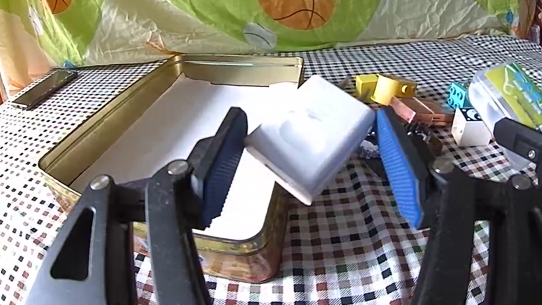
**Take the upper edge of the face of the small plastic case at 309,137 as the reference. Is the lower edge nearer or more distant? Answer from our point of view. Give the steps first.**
Normal (right, down, forward): [-0.07, -0.34, -0.94]
Result: Nearer

